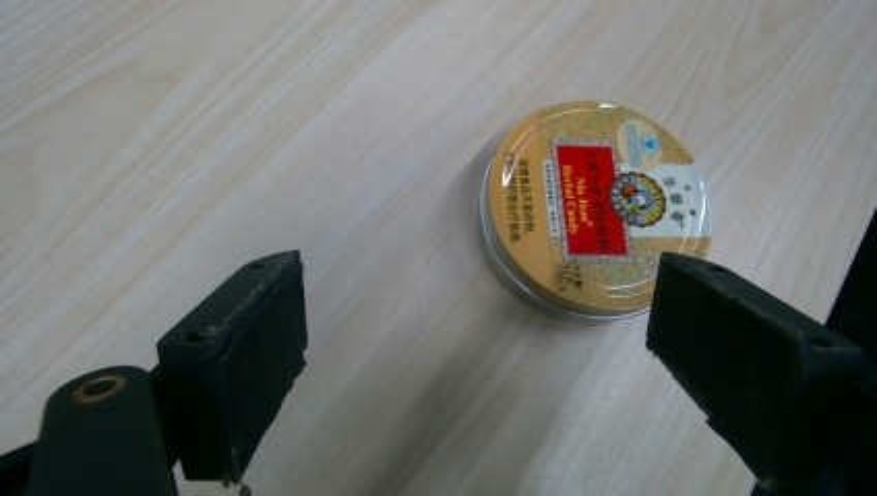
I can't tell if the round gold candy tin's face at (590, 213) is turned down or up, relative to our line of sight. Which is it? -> up
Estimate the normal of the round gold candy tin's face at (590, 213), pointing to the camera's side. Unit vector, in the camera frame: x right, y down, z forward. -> x=0.07, y=-0.32, z=-0.95
